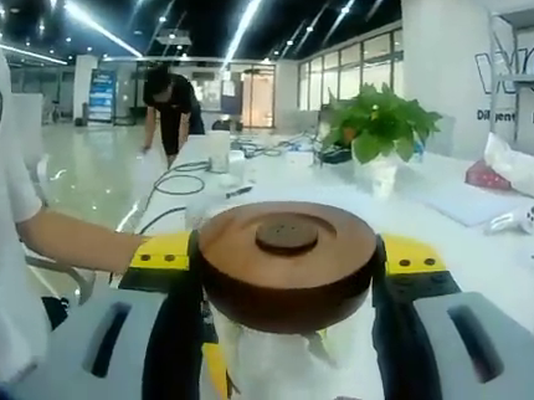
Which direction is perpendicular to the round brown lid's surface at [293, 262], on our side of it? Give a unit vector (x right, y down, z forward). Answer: (0.01, -0.86, -0.51)
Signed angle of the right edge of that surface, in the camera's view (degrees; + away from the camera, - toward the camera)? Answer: 4
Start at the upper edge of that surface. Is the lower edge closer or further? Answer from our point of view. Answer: closer
